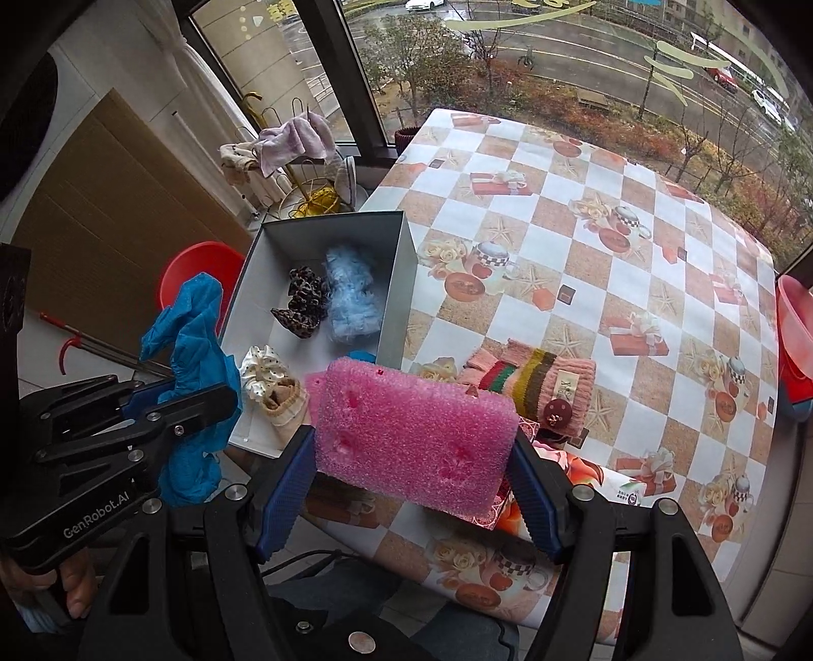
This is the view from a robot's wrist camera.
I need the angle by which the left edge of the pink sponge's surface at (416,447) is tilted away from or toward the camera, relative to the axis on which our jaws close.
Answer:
away from the camera by 9°
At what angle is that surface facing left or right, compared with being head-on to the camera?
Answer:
left by 8°
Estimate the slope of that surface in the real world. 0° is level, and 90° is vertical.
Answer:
20°
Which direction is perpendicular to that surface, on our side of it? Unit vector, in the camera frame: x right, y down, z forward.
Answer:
[-0.16, -0.03, -0.99]
